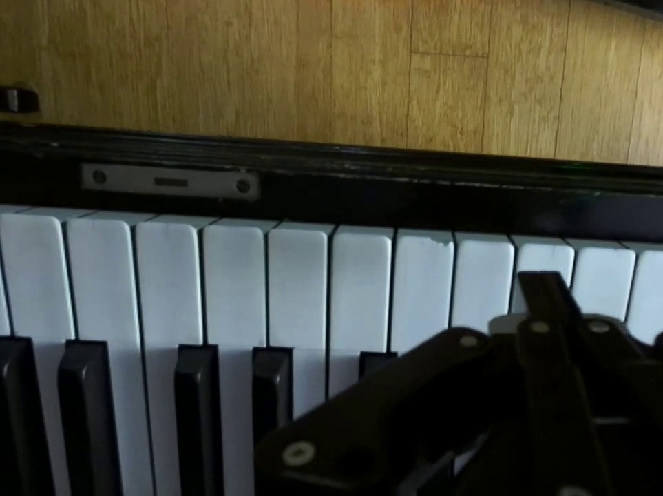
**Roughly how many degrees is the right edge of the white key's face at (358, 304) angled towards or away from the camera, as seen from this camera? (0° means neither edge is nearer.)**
Towards the camera by 7°.

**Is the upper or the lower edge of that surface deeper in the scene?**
The lower edge.

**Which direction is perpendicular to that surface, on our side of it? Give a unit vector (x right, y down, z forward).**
x=-0.17, y=0.24, z=-0.96

